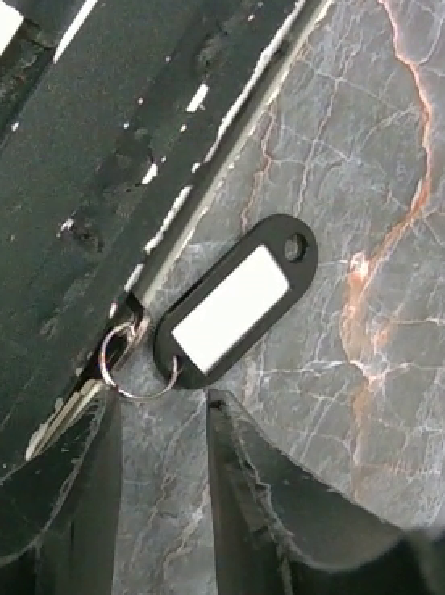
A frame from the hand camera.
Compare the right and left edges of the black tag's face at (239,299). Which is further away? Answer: The right edge
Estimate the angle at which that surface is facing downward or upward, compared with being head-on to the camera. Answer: Downward by 6 deg
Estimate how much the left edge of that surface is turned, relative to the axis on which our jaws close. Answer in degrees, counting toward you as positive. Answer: 20
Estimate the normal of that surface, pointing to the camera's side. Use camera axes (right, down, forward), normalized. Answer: (0.41, 0.09, -0.91)
